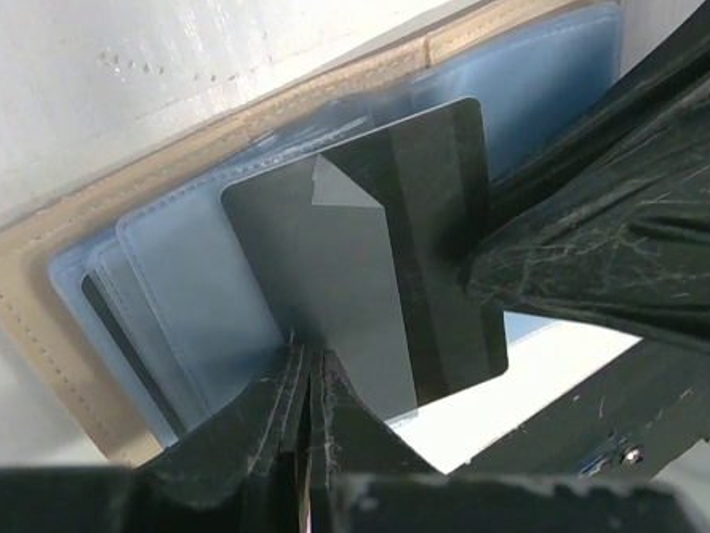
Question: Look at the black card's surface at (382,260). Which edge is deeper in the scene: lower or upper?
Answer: lower

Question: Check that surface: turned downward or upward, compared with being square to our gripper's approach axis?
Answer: up

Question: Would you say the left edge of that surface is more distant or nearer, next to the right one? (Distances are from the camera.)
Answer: nearer

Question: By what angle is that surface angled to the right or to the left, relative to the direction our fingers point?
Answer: right by 17°

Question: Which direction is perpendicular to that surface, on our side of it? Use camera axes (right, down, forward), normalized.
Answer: x=0.30, y=0.52, z=-0.80

